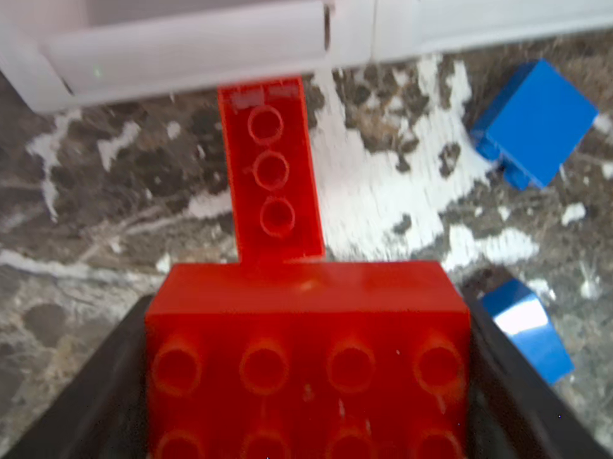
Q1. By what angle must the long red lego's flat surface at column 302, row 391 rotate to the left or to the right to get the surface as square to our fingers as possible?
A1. Turn it 2 degrees to the right

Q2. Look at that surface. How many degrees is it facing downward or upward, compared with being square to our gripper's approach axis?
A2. 22 degrees upward

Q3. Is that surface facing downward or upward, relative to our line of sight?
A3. Downward

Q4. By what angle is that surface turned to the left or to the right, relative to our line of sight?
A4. 2 degrees to the left

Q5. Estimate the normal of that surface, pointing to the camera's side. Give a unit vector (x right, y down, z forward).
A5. x=-0.01, y=0.38, z=-0.92

